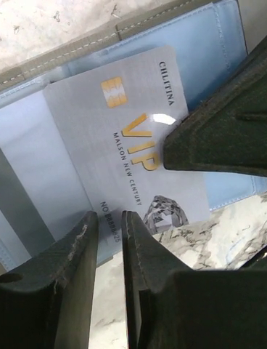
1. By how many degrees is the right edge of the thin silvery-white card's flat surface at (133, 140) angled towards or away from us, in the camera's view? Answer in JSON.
{"direction": "away", "degrees": 15}
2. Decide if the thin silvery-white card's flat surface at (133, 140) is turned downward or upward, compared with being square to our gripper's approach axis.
Up
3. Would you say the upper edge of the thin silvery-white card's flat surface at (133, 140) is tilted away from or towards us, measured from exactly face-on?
Towards
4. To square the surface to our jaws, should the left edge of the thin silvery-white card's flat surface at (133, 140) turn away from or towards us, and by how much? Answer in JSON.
{"turn": "away", "degrees": 13}
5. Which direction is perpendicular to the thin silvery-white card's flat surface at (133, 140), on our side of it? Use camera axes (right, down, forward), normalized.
[0.25, 0.32, -0.91]
